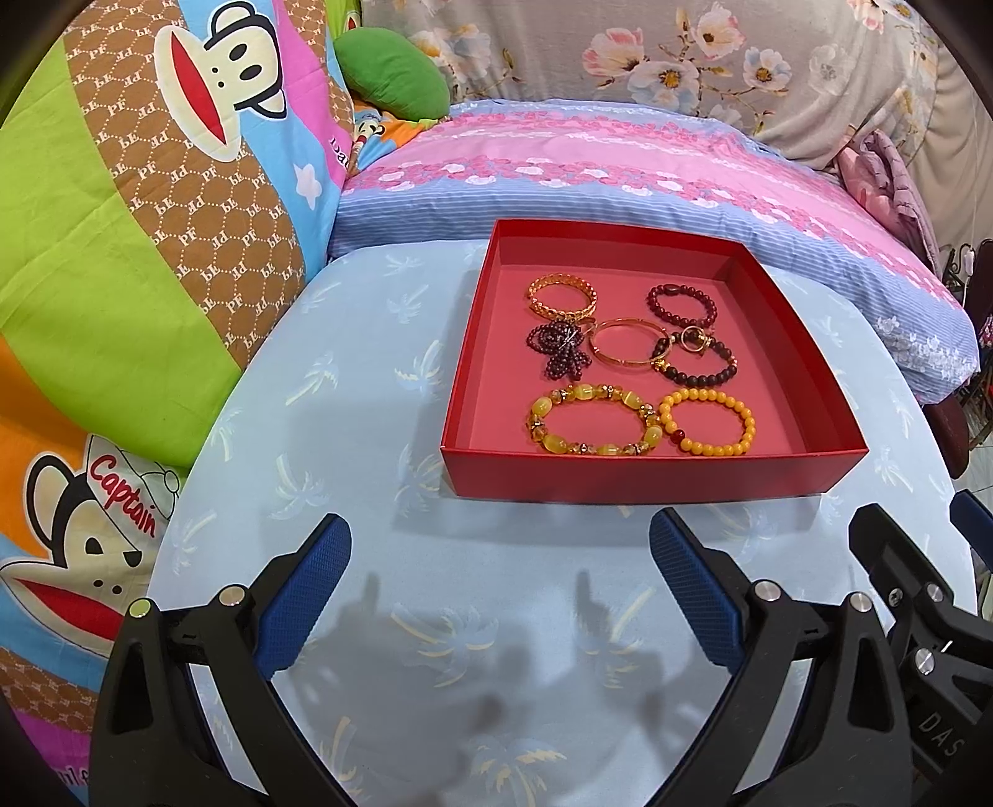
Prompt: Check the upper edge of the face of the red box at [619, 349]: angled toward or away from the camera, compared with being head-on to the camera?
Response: Away

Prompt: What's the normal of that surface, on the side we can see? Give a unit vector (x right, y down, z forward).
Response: [-0.06, -0.63, -0.78]

